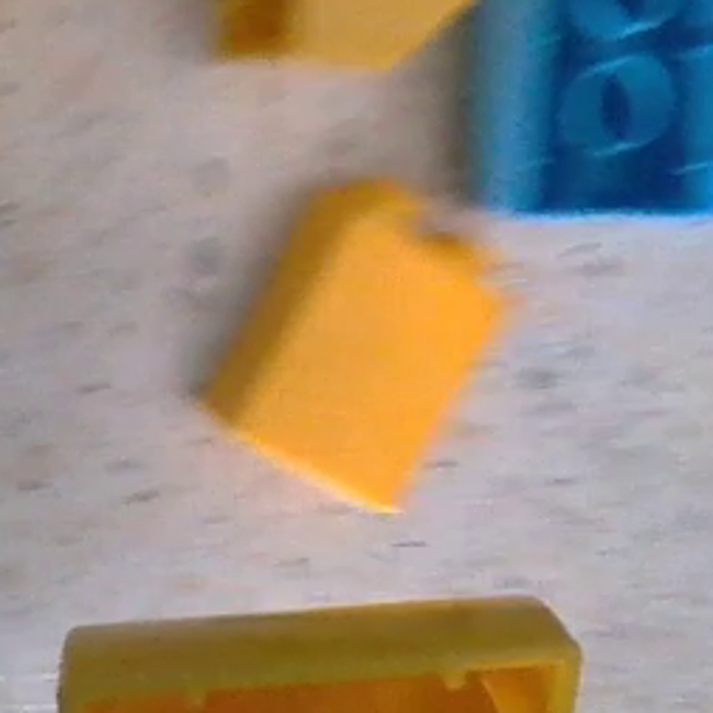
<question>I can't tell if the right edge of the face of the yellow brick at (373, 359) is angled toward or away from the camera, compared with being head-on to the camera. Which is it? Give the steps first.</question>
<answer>Normal (right, down, forward): (0.41, 0.24, -0.88)
Result: away from the camera</answer>
